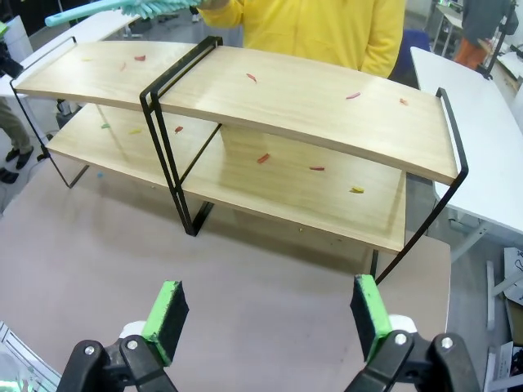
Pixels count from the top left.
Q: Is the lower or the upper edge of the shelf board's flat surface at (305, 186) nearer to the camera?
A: Lower
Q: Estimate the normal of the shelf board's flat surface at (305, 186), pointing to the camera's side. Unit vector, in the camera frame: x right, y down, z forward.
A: [0.02, -0.62, -0.79]
